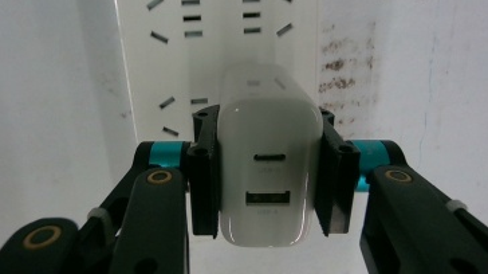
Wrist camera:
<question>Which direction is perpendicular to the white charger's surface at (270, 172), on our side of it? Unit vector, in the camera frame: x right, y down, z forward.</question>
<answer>[0.07, 0.36, -0.93]</answer>
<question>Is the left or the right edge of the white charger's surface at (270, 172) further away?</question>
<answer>Right</answer>
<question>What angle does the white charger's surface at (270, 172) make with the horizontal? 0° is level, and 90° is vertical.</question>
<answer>5 degrees</answer>
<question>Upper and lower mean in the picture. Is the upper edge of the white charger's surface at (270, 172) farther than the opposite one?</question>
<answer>No</answer>
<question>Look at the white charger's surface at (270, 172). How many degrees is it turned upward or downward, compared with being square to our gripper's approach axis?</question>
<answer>Up by 2 degrees</answer>
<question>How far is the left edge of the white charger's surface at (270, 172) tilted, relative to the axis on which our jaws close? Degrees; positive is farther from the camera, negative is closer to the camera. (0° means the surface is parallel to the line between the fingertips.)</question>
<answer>-1</answer>
